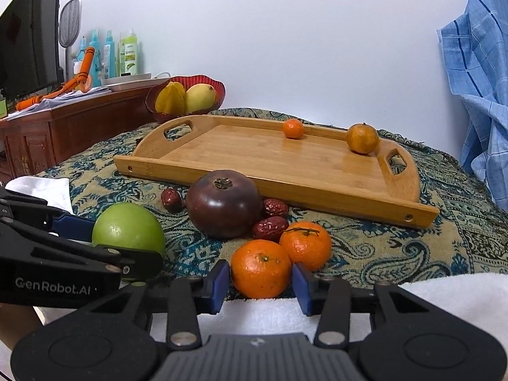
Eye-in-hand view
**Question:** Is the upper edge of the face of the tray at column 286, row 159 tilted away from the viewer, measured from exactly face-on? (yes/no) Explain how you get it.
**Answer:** Normal (right, down, forward): [0.02, -0.89, -0.46]
Result: Yes

